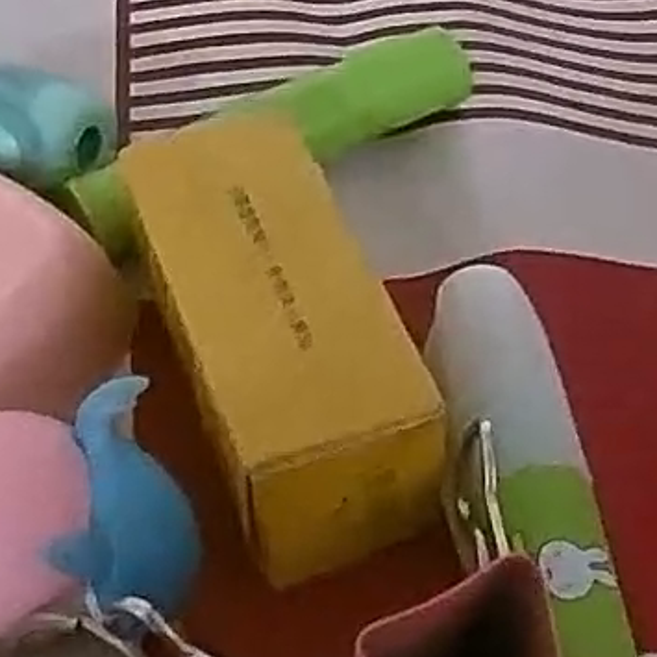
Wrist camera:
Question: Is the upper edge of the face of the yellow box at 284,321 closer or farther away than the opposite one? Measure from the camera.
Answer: farther away

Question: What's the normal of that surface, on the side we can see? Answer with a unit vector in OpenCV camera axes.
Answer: x=0.01, y=-0.64, z=-0.77

